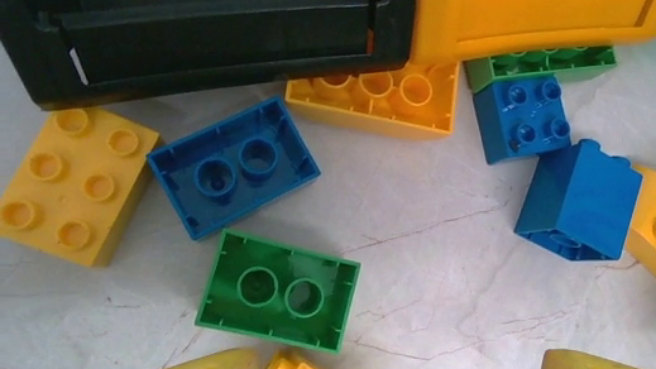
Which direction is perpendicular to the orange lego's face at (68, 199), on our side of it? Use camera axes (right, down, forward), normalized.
(0.15, -0.15, -0.98)
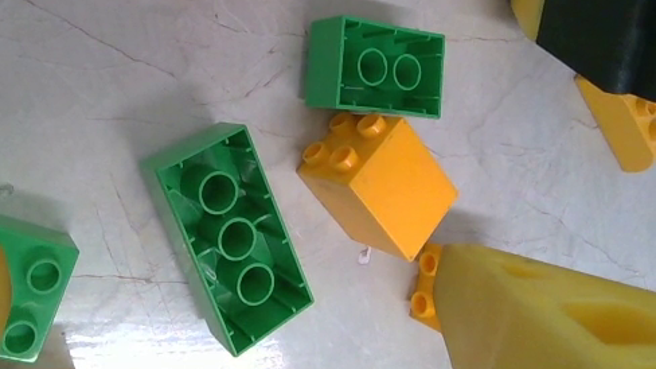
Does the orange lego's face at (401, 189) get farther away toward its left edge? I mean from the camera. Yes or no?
No.
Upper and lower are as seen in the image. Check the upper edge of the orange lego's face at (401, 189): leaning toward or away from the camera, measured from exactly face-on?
Toward.
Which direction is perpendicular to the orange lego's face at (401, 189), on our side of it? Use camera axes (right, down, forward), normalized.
(0.57, 0.14, -0.81)
